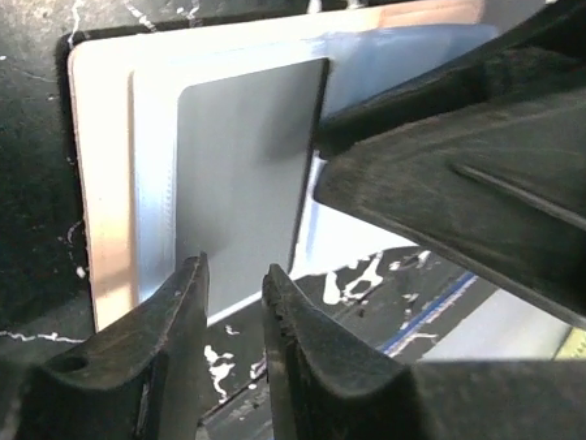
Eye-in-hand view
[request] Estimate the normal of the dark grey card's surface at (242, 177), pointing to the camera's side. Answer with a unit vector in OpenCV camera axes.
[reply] [0.65, 0.49, -0.58]
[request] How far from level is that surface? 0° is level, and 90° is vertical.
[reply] 1°.
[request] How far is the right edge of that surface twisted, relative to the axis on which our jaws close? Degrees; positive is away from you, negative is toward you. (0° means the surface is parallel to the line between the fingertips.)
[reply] 36
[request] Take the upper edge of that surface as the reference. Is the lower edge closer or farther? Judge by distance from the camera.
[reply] Farther.
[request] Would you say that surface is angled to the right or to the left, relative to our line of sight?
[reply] To the right.
